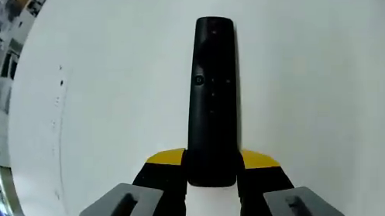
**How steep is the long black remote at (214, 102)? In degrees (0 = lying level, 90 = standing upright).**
2°.

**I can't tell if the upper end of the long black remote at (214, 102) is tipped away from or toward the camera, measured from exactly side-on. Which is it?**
Away.

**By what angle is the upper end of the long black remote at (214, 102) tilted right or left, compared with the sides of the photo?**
1° right.

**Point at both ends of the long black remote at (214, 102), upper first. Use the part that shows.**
(216, 17) and (212, 187)

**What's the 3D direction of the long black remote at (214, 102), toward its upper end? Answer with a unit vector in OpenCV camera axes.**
x=0.06, y=-0.99, z=0.15

